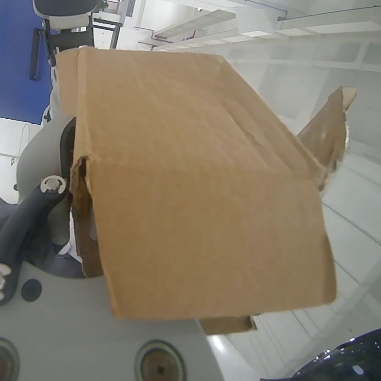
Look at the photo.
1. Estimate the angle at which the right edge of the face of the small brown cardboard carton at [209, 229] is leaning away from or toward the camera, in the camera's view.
Away by 30°
